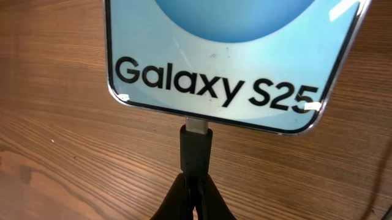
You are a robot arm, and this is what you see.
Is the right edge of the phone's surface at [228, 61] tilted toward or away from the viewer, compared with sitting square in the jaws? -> toward
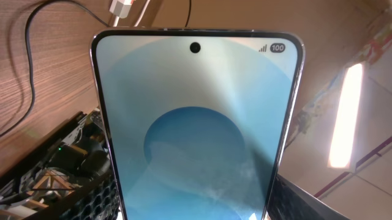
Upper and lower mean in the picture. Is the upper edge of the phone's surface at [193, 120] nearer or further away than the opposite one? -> nearer
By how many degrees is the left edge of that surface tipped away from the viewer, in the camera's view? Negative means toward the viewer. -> 2
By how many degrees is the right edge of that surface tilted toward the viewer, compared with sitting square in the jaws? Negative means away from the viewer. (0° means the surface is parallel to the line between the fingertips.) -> 1
